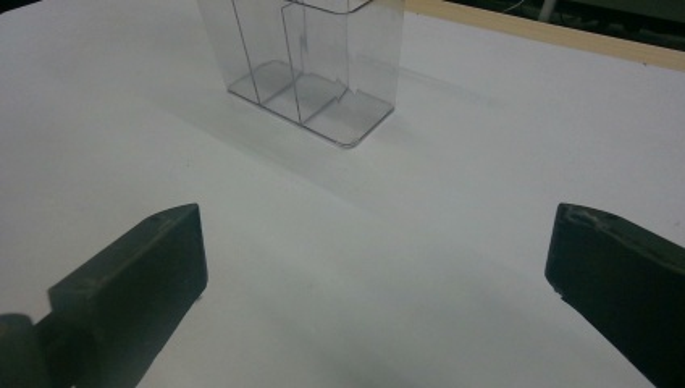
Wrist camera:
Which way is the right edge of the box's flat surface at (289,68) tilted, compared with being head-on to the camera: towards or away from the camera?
Towards the camera.
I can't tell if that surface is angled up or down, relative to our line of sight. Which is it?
Down.
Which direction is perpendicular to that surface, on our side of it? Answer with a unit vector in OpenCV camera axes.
x=-0.61, y=0.62, z=-0.49
